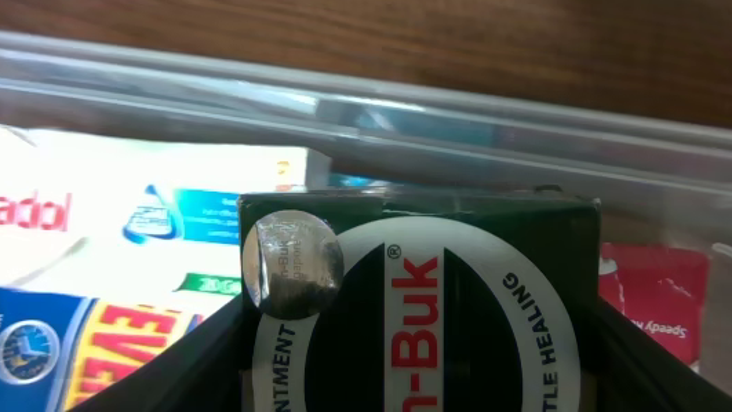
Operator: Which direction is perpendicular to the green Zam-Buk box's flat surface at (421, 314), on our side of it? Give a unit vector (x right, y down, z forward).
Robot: x=-0.11, y=0.09, z=-0.99
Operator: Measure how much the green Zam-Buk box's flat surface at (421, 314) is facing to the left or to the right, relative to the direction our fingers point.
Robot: right by 1 degree
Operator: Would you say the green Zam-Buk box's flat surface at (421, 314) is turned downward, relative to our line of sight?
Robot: yes
